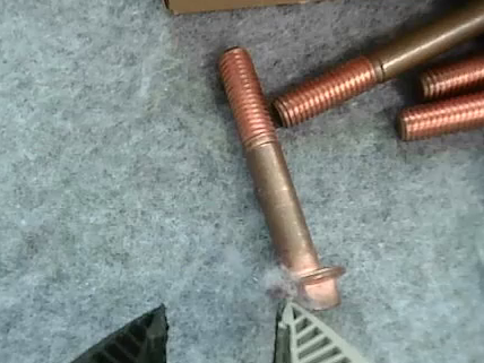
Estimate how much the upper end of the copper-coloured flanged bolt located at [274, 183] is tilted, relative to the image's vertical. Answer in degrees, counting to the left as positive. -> 19
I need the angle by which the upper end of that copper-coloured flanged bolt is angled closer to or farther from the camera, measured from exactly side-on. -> Farther by 17 degrees.
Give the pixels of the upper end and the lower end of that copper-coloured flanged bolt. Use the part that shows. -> [229, 49] and [317, 311]
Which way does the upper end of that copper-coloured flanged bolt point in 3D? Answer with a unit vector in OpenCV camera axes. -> x=-0.30, y=-0.91, z=0.30
